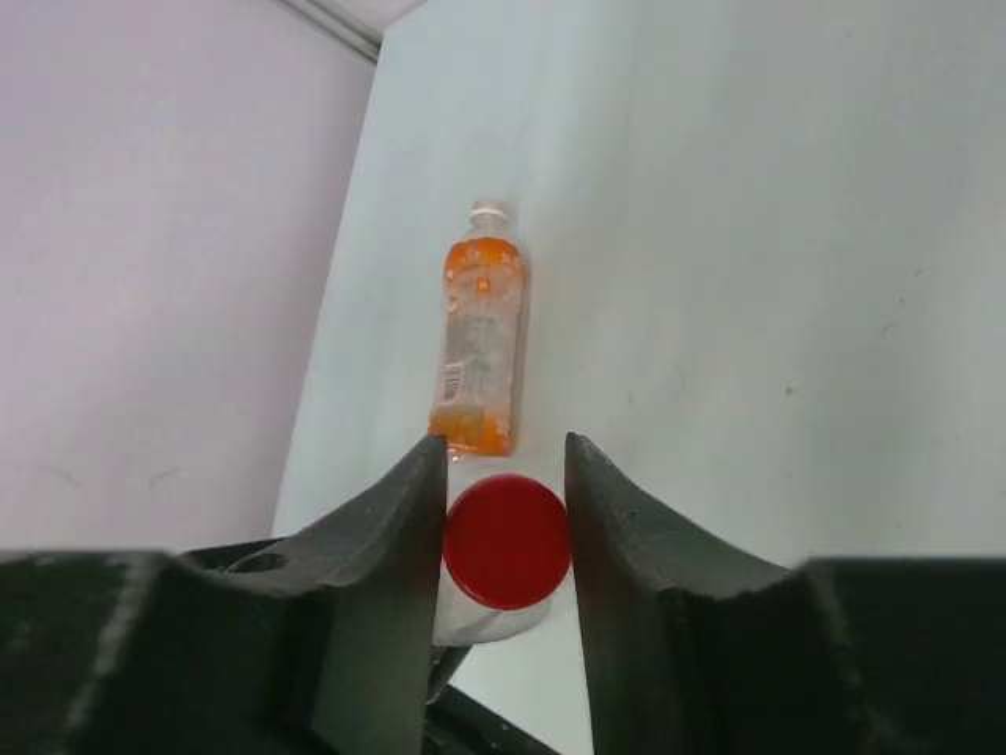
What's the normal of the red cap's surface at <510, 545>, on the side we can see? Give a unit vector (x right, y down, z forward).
[0.04, -0.21, -0.98]
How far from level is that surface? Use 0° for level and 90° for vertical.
48°
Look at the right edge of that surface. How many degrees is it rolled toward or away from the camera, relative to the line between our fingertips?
4° away from the camera
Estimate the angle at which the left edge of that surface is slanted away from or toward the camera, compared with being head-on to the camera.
3° toward the camera
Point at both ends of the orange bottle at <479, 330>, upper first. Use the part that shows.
<491, 199> and <467, 457>
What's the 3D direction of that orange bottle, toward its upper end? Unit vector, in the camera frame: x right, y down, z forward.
[0.08, -0.97, 0.23]
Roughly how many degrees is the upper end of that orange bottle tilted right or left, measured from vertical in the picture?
5° right
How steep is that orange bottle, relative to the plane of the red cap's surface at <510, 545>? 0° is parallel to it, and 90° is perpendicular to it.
1°
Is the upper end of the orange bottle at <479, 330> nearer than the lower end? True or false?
false
